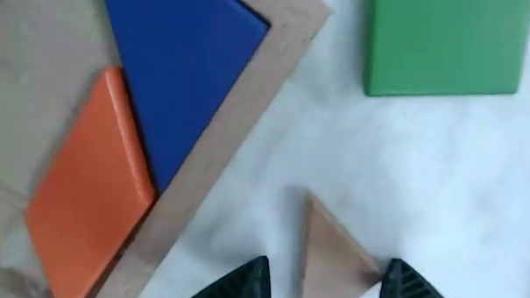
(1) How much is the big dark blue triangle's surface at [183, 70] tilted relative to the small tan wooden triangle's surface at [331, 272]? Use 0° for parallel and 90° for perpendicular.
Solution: 3°
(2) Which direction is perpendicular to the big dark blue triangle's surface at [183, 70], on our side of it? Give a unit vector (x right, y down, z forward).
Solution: x=-0.06, y=0.21, z=-0.98
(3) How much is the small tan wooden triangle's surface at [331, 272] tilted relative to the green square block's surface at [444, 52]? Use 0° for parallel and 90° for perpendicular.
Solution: 3°
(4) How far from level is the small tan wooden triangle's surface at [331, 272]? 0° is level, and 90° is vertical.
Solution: 3°
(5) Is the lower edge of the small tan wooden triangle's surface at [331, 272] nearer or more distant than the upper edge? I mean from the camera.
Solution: more distant
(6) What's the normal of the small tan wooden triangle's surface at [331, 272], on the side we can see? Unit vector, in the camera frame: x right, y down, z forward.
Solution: x=-0.01, y=0.20, z=-0.98
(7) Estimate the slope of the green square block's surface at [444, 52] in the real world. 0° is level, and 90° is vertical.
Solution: 2°
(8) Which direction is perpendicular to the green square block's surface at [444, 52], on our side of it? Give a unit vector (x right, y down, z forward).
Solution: x=-0.06, y=0.20, z=-0.98
